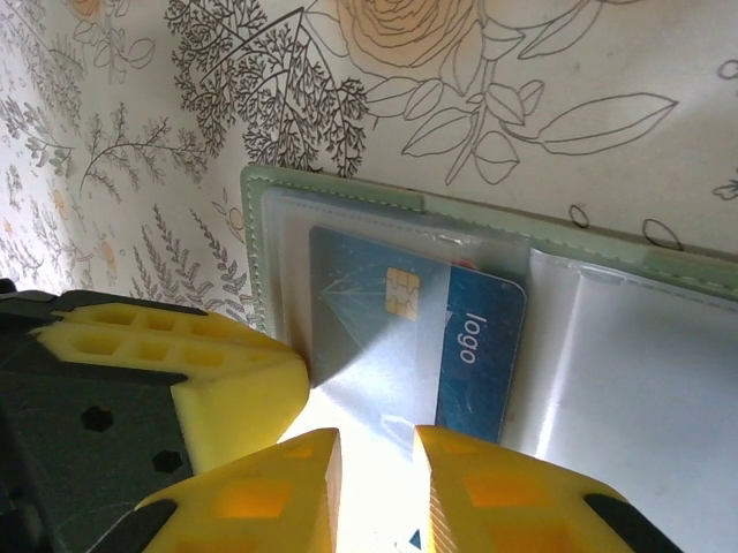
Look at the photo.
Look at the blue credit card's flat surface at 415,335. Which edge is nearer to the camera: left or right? Right
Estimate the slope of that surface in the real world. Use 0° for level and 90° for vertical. 2 deg
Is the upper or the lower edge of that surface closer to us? Upper
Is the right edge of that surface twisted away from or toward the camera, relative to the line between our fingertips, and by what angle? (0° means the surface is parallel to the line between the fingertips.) 38 deg toward
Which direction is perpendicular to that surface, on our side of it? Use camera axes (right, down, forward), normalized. (-0.62, 0.29, -0.73)
